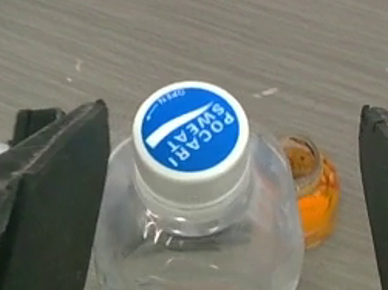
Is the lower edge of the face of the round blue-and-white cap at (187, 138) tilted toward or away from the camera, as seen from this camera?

toward the camera

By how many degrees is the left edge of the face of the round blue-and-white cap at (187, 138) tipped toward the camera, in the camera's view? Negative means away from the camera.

0

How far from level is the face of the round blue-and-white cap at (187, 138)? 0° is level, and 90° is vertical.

12°

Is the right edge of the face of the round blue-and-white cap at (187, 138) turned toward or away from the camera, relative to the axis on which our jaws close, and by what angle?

away from the camera by 4°

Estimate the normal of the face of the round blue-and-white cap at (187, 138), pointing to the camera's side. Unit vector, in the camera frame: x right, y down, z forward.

[0.01, -0.46, -0.89]

